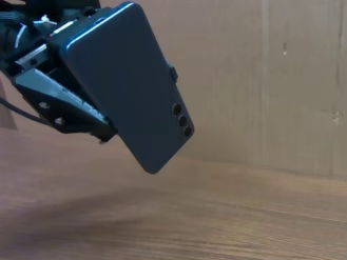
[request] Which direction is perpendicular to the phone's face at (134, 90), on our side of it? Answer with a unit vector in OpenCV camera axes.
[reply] [0.68, 0.33, -0.66]
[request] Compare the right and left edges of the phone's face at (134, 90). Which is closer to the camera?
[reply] left
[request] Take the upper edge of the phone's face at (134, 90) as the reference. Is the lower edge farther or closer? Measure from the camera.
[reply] farther
